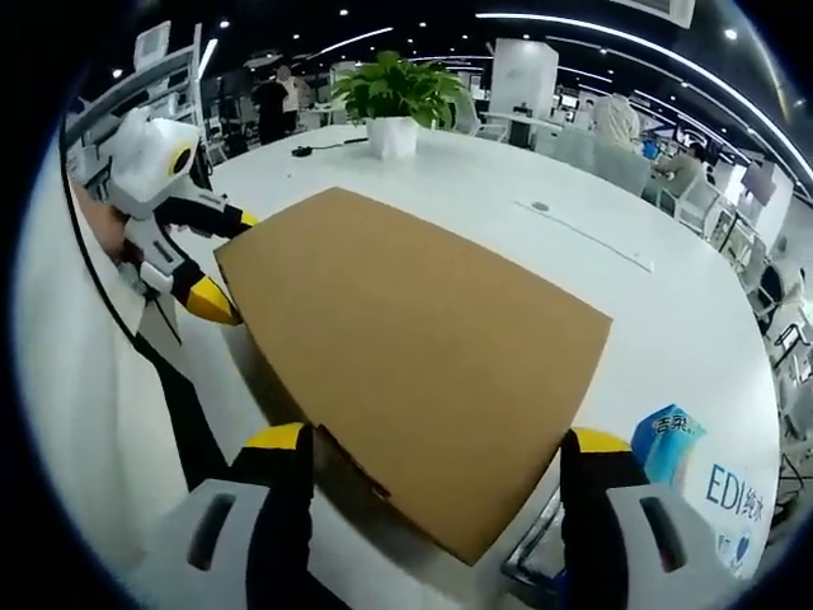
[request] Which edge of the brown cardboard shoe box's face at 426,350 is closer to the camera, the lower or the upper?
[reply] lower
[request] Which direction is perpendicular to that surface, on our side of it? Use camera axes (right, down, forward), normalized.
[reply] x=-0.05, y=-0.68, z=-0.73
